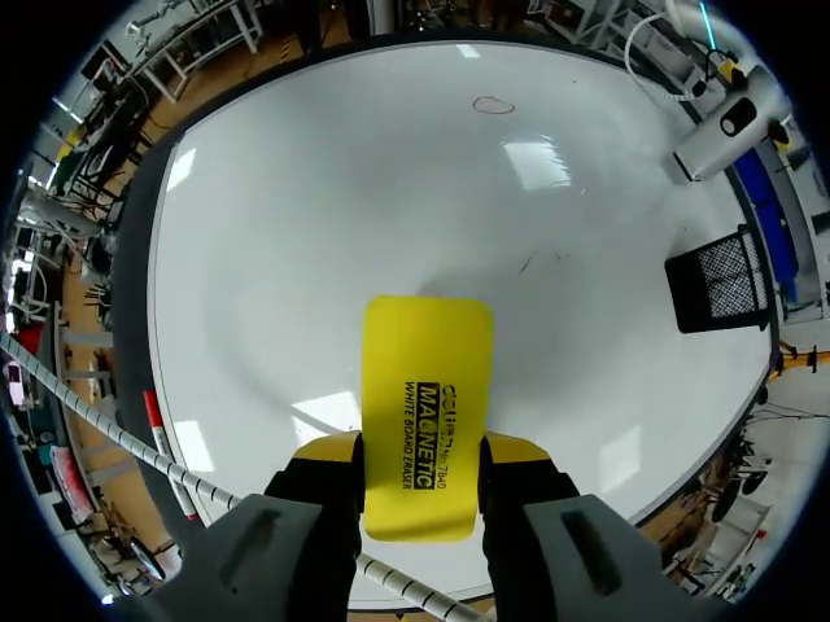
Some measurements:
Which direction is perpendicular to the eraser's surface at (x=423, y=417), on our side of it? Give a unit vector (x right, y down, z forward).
[0.01, -0.11, -0.99]

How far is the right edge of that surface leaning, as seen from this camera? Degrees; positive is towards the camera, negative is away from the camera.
-2

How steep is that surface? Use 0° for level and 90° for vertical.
3 degrees.

